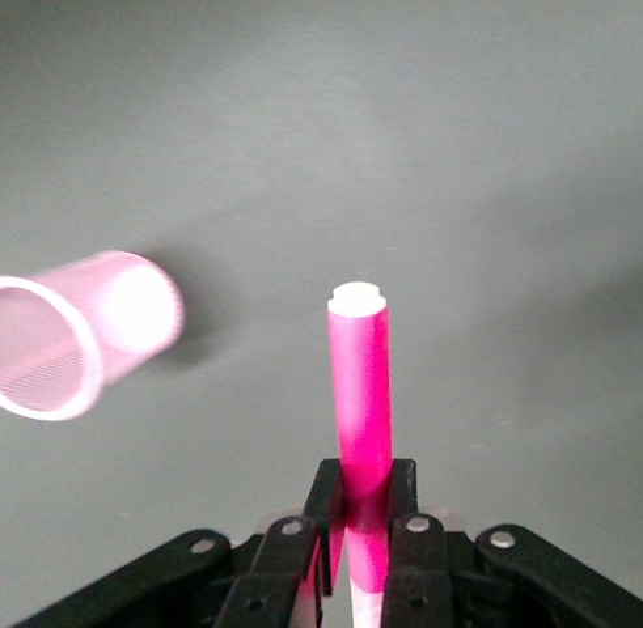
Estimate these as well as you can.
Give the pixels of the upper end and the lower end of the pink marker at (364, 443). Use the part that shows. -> (358, 282) and (371, 627)
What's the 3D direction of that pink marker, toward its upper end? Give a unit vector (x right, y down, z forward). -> [-0.06, -0.95, -0.32]
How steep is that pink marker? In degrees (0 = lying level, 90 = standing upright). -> 1 degree.
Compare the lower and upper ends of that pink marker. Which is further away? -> The lower end.
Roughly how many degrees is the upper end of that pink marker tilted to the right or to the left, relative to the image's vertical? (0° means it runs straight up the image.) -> To the left by 2 degrees.
